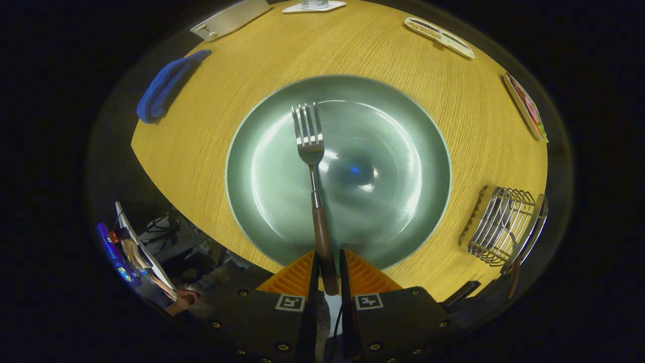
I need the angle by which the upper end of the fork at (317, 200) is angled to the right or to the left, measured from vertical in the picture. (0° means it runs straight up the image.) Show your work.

Ends: upper (305, 103); lower (333, 295)
Result: to the left by 8 deg

